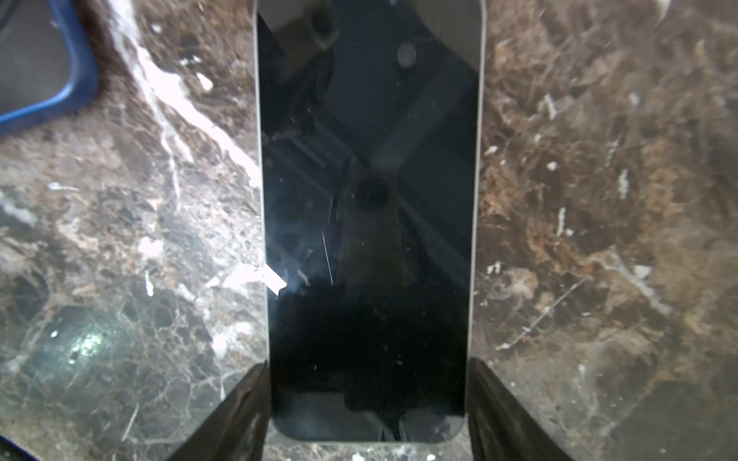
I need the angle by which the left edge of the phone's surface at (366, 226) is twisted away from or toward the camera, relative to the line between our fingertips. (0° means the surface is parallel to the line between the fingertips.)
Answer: 2 degrees toward the camera
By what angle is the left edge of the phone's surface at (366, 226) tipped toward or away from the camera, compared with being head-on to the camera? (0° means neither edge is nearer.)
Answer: 2 degrees toward the camera
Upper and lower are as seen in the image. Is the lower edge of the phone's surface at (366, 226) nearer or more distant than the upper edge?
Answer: More distant
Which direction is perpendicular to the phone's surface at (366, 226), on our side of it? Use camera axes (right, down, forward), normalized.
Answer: (0.05, 0.17, -0.98)
